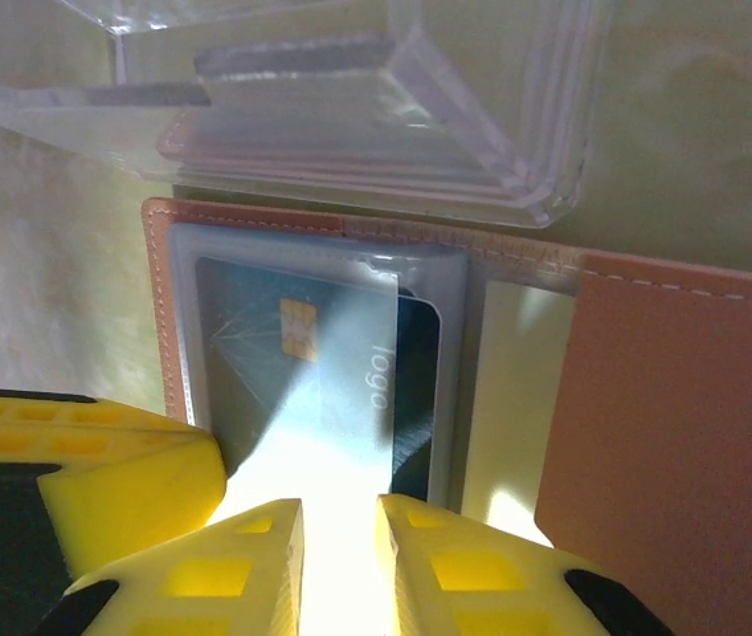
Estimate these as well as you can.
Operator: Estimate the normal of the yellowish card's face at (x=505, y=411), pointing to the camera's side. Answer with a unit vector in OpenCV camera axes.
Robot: (-0.49, 0.17, -0.86)
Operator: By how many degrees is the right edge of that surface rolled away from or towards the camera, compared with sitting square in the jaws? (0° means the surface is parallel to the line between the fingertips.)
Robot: Towards by 33 degrees.
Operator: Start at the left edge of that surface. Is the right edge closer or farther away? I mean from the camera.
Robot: Closer.
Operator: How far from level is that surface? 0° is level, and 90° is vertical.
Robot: 8 degrees.
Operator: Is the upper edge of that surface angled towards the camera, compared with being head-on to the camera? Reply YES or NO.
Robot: YES
